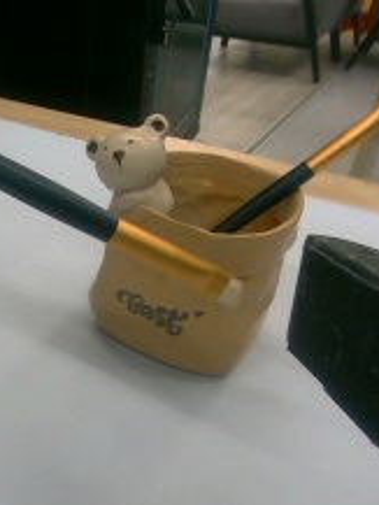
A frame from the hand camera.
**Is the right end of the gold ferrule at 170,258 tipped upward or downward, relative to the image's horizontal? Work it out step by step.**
Ends: right 227,287; left 115,231
Result: Downward.

